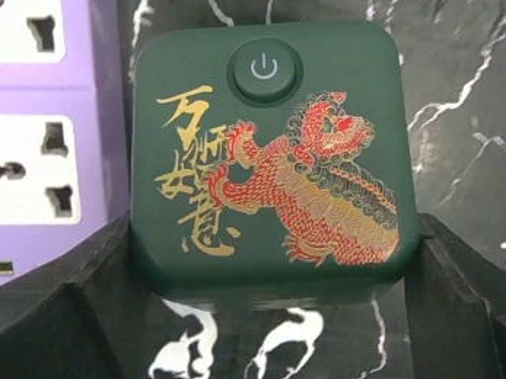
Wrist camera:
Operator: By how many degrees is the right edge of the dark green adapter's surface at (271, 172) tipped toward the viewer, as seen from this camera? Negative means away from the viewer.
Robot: 5
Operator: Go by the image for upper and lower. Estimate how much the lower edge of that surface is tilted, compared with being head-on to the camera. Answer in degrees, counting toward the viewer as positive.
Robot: 16
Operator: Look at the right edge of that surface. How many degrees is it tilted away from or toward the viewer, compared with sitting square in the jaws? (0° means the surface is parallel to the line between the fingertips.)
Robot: 1 degree toward the viewer
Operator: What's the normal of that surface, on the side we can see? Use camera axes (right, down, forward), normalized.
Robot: x=-0.11, y=-0.25, z=-0.96
